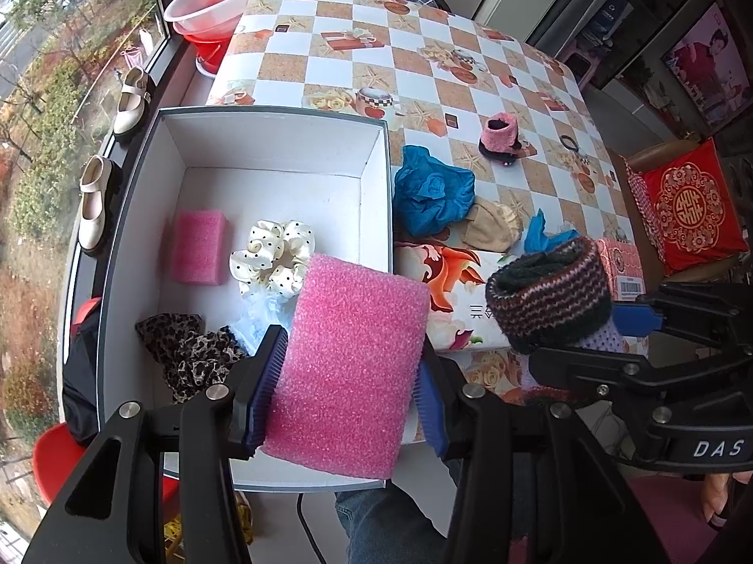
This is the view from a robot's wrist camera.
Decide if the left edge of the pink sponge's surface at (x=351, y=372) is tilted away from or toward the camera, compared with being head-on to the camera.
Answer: toward
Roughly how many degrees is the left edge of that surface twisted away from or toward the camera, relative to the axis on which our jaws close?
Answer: 7 degrees toward
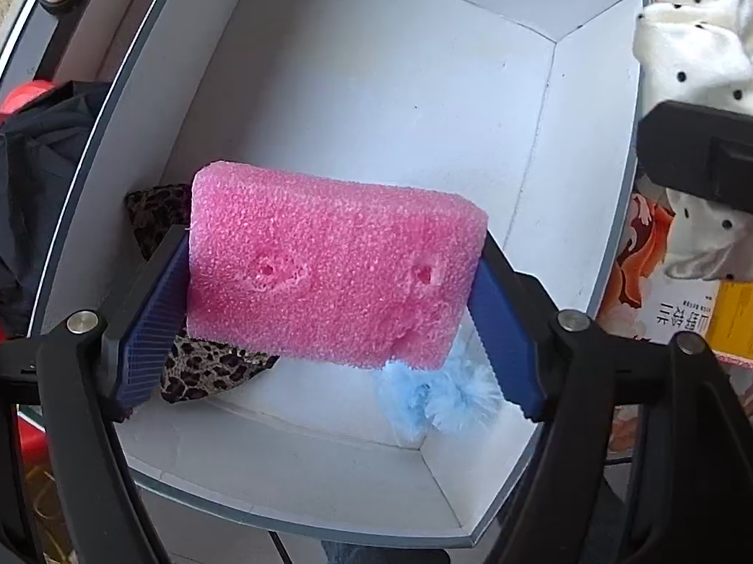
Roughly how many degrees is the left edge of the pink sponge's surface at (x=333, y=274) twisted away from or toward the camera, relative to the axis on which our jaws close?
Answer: 2 degrees away
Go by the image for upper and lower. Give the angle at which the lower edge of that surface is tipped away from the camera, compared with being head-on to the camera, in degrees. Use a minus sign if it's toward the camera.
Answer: 23
